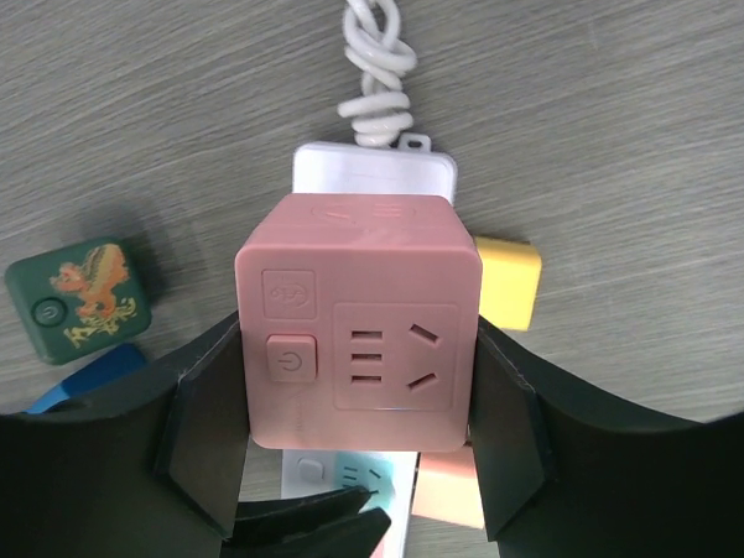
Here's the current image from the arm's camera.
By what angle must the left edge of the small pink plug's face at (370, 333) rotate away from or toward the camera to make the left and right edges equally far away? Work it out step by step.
Normal (right, down, forward): (-0.02, 0.38, -0.93)
Result: turn it toward the camera by 1 degree
